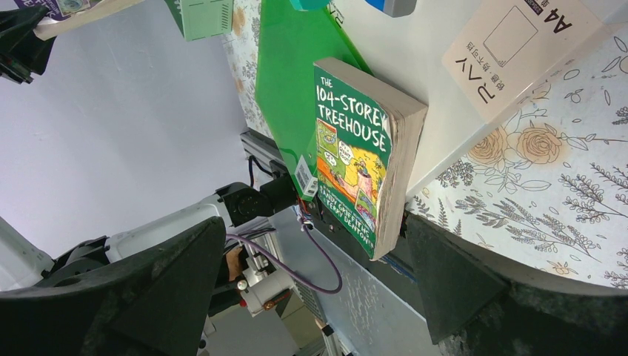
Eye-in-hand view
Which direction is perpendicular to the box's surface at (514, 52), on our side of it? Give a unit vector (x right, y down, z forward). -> (-0.88, 0.31, -0.37)
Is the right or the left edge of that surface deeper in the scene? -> Left.
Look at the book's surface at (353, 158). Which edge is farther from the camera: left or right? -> Left.
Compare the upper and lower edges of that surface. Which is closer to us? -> Upper.
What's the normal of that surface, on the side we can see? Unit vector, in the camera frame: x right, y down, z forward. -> (-0.85, 0.38, -0.37)
